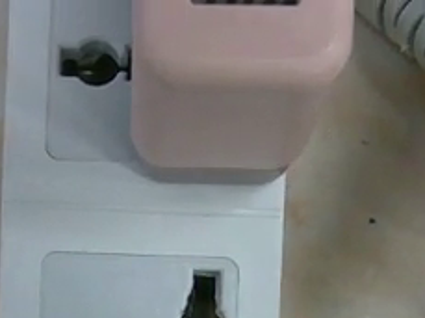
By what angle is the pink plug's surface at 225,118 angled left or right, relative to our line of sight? 0 degrees
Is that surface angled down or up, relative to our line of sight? down
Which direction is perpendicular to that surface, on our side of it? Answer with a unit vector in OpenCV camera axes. [0.00, 0.93, -0.38]
